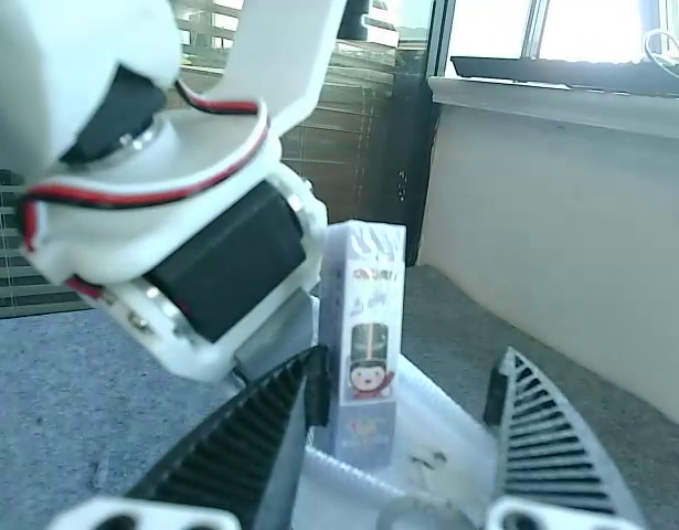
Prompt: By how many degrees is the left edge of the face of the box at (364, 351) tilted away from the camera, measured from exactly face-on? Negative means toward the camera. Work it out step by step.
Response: Normal (right, down, forward): (0.38, 0.09, -0.92)
Result: -26

